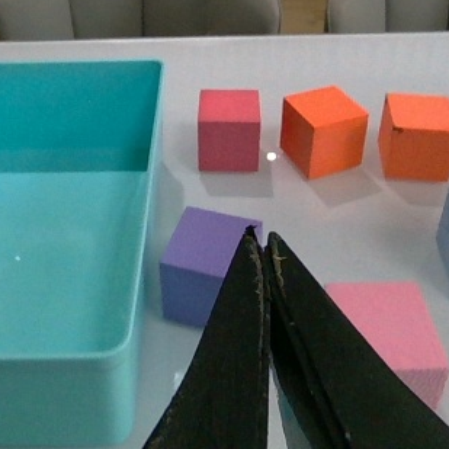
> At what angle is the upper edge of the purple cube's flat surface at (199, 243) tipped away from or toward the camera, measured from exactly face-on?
away by 46 degrees
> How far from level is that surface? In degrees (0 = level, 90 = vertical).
1 degree
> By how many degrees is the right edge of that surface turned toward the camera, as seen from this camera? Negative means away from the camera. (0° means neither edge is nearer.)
1
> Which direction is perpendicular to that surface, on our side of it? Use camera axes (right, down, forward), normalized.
[0.01, -0.74, -0.67]
